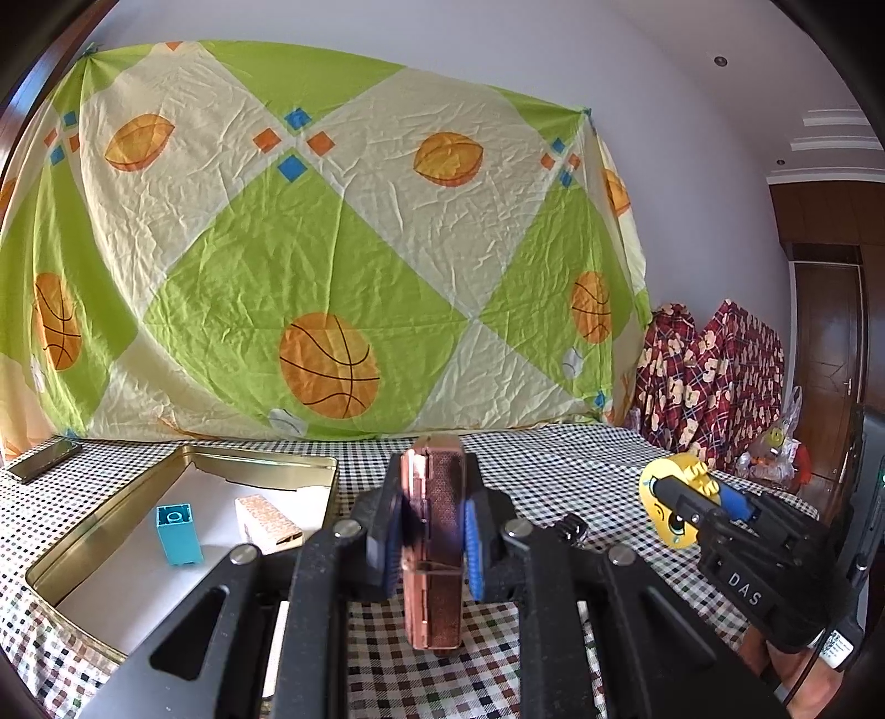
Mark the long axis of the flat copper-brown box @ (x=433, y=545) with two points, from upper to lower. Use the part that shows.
(x=431, y=436) and (x=435, y=652)

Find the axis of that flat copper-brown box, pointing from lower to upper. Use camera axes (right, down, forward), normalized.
[-0.02, -0.99, 0.13]

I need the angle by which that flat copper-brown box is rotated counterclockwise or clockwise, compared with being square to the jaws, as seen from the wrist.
counterclockwise by 1°

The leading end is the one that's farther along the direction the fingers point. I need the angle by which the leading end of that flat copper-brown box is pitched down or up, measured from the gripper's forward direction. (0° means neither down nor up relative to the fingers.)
up by 70°

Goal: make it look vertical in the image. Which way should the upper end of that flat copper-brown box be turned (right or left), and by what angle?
turn it right by 1°

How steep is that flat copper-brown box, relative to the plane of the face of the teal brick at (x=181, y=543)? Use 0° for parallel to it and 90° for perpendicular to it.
12°

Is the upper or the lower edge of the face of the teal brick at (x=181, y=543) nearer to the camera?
upper

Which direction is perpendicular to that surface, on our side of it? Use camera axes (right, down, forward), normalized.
[0.67, 0.10, -0.74]

